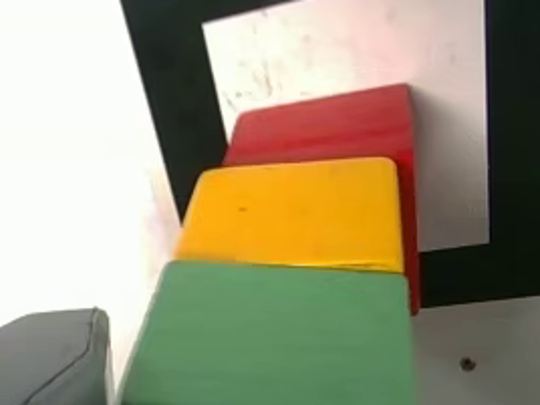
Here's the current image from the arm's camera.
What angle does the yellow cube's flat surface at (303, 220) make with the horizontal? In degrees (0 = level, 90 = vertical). 89°
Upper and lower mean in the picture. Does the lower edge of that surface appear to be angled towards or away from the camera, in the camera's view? towards
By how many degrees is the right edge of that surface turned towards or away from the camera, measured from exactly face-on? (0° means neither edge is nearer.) 4° towards
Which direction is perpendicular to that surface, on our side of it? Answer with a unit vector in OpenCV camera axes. (-0.06, -0.89, -0.46)
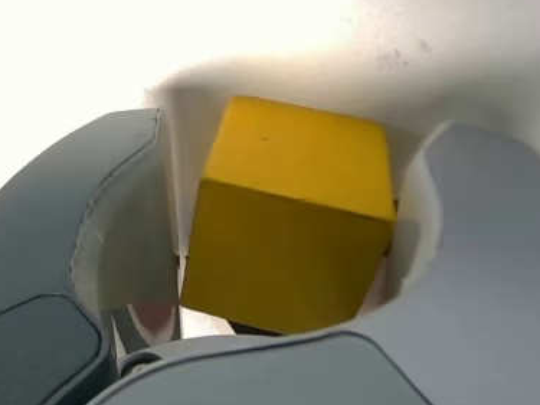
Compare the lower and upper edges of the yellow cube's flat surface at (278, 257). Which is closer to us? upper
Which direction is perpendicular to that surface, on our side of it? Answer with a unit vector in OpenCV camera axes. (-0.12, 0.43, -0.89)
